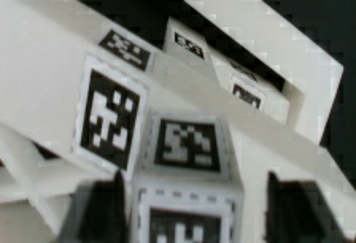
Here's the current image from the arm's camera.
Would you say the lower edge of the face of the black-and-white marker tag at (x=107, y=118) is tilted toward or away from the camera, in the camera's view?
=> Away
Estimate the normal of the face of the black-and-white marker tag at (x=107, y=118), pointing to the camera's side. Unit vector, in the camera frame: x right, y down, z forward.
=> [-0.04, 0.37, -0.93]
